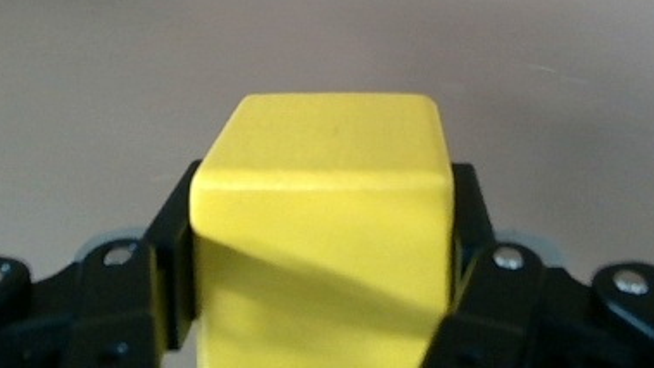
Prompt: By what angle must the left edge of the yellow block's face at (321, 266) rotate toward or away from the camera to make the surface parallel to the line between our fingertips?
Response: Turn it toward the camera by 1 degree

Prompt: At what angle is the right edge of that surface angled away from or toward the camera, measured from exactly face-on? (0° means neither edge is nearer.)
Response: Toward by 5 degrees

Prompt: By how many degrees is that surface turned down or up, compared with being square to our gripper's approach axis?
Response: Down by 2 degrees

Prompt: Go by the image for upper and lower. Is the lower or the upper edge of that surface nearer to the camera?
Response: Upper

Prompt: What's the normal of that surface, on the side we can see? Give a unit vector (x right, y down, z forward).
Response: x=-0.07, y=0.47, z=-0.88

